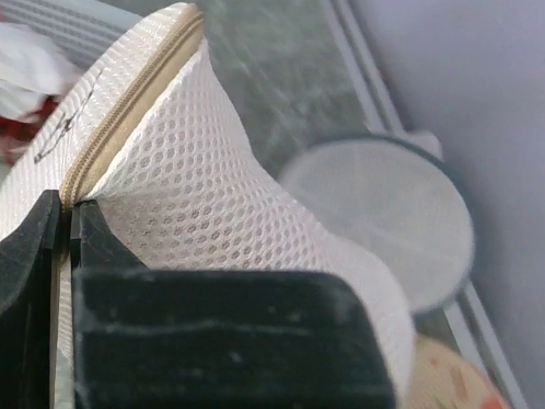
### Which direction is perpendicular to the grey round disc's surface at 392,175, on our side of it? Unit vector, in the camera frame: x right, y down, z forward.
[0.00, -0.13, -0.99]

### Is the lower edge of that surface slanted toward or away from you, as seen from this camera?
Toward me.

